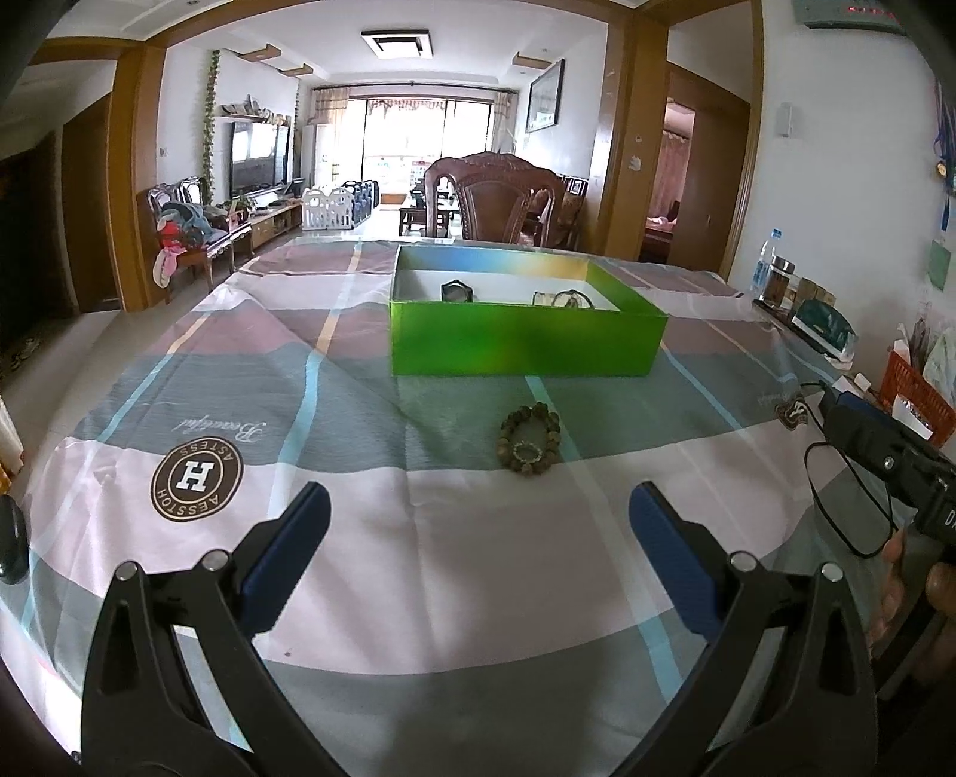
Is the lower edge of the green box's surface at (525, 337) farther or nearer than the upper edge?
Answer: farther
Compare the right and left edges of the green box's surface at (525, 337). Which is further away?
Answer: the right edge
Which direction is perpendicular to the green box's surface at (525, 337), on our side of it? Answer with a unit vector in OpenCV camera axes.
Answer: x=0.16, y=0.61, z=-0.78
